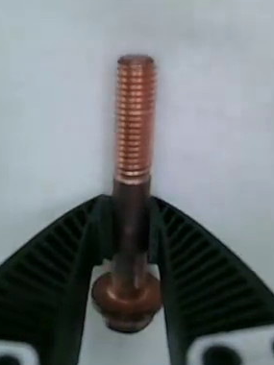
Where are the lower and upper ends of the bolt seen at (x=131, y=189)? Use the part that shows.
(x=125, y=332) and (x=136, y=55)

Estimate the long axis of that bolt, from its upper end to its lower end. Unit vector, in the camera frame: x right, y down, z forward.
x=-0.04, y=0.92, z=0.40

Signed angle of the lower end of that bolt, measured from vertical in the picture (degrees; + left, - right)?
2

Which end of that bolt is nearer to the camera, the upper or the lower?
upper

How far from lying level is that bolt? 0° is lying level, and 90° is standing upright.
3°

